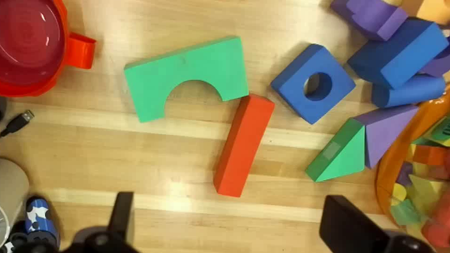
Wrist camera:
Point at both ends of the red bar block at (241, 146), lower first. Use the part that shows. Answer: (225, 196) and (257, 95)
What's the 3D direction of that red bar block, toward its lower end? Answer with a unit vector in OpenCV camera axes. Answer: x=-0.27, y=0.93, z=0.23
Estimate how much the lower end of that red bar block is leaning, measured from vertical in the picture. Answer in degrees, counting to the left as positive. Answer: 18
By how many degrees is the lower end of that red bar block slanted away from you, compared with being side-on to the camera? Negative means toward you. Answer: 16
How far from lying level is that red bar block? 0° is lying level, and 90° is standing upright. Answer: 0°
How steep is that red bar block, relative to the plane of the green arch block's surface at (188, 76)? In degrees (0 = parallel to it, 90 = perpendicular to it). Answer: 0°
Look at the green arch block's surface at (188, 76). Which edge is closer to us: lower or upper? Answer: upper
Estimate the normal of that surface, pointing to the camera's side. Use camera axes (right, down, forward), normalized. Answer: x=0.22, y=0.30, z=-0.93
